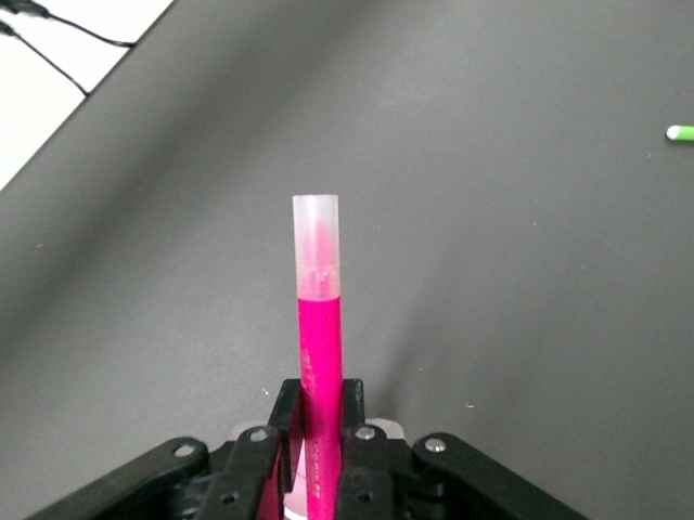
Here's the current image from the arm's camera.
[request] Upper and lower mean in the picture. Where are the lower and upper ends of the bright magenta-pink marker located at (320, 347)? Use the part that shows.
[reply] (326, 519) and (316, 195)
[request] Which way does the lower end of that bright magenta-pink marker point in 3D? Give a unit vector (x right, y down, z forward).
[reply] (0.02, 1.00, 0.10)
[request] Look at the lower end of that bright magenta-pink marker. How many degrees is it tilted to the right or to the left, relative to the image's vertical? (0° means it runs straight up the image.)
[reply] 2 degrees to the right
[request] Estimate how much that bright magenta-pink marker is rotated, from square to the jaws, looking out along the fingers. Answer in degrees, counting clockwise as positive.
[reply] 0
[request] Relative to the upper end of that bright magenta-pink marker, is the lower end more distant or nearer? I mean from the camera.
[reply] more distant
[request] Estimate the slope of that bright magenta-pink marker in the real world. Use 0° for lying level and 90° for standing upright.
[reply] 18 degrees
